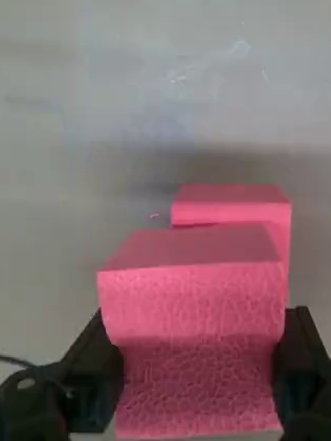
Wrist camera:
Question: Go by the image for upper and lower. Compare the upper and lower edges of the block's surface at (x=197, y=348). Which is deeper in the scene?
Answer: The lower edge.

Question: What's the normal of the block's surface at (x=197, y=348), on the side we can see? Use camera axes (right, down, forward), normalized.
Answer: x=-0.12, y=0.18, z=-0.98

